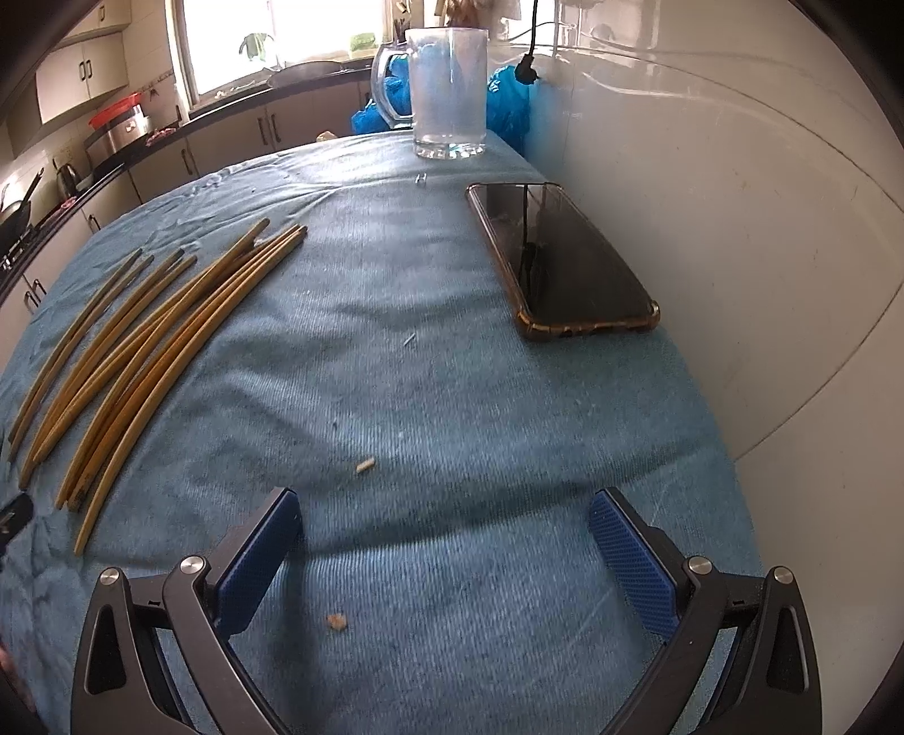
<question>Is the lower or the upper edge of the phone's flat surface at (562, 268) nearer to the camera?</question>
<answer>The lower edge</answer>
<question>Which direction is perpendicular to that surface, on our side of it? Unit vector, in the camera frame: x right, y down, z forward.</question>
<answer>(-0.05, -0.60, -0.80)</answer>
